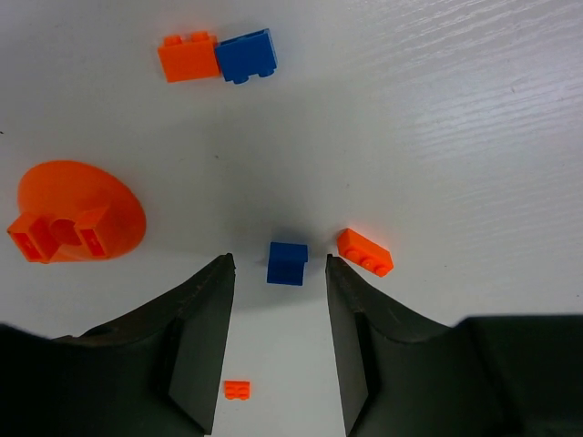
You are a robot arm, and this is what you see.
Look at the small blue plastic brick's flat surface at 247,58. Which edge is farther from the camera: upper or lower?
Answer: Lower
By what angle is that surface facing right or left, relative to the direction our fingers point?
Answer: Right by 1°
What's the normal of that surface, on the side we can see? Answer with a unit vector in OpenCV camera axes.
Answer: [0.02, 0.62, -0.78]
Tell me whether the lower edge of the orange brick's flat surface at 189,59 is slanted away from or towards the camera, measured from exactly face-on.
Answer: Away
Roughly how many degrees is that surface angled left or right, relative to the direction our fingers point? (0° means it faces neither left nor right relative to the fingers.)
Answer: Right by 1°
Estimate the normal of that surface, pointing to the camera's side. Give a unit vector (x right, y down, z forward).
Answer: [0.01, 0.61, -0.79]
